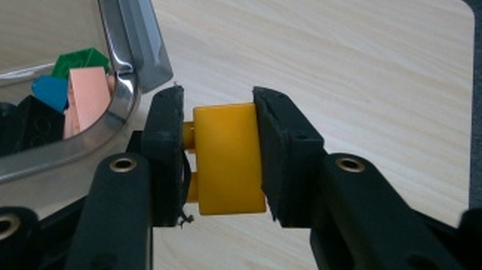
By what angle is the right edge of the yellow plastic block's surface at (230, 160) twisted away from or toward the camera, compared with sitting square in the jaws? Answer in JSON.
{"direction": "toward", "degrees": 3}
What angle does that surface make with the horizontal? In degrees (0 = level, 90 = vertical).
18 degrees
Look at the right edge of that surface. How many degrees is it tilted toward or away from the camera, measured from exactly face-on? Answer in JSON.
{"direction": "away", "degrees": 5}
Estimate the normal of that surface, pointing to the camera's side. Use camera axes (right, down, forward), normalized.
x=0.12, y=-0.05, z=-0.99
